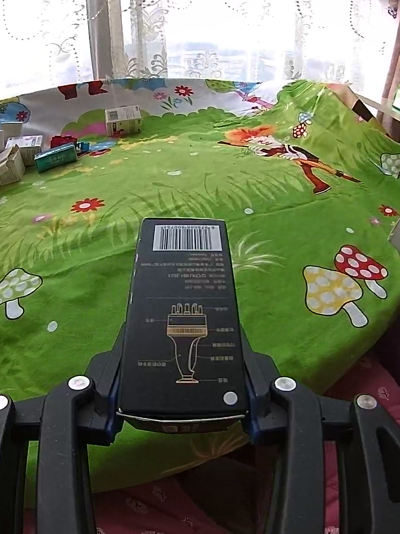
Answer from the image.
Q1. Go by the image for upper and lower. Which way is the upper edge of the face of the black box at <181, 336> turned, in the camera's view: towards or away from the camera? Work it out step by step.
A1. Normal (right, down, forward): [0.07, -0.62, -0.78]
Result: away from the camera

